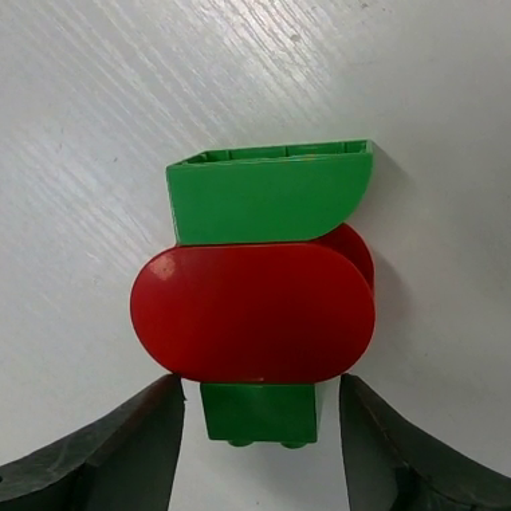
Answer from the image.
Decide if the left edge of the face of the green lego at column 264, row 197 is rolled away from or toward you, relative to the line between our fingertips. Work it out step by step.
Normal (right, down, forward): (-0.19, 0.37, -0.91)
Line between the fingertips: (1.00, 0.00, -0.05)
Result: away
